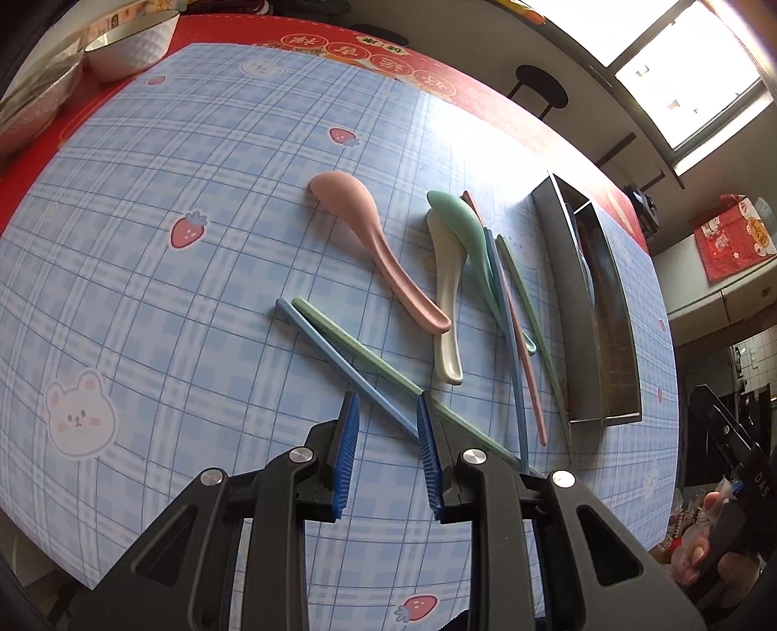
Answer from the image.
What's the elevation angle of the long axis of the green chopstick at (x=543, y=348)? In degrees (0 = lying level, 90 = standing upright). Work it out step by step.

Ends: lower (x=574, y=466); upper (x=497, y=235)
Axis, upper to lower (right, down, forward): [0.30, 0.93, -0.23]
Up: [0.35, -0.33, -0.87]
Result: 0°

